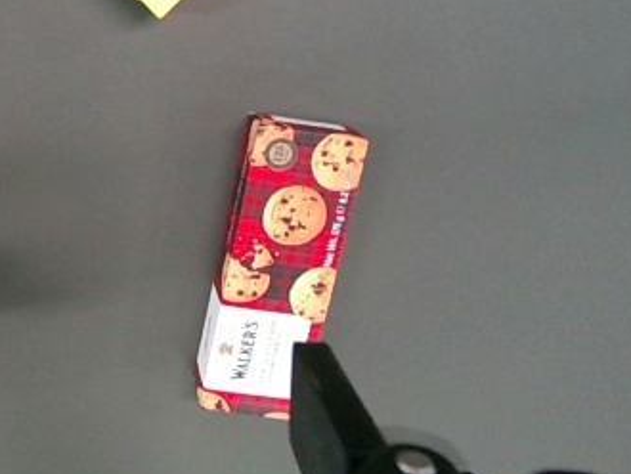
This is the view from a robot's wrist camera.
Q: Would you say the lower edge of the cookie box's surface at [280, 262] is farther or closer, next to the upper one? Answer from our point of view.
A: farther
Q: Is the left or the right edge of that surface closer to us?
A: left
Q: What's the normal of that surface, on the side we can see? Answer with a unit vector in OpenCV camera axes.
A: x=0.26, y=0.39, z=-0.89
